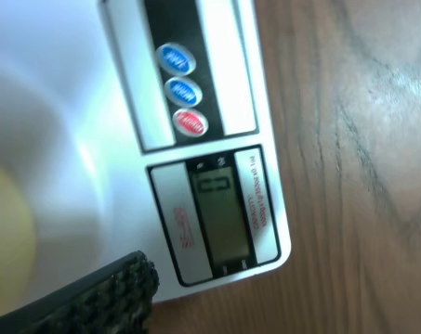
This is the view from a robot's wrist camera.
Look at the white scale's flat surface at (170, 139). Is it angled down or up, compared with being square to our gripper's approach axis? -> Up
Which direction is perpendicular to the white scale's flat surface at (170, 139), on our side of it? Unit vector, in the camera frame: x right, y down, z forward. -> x=-0.01, y=0.22, z=-0.98
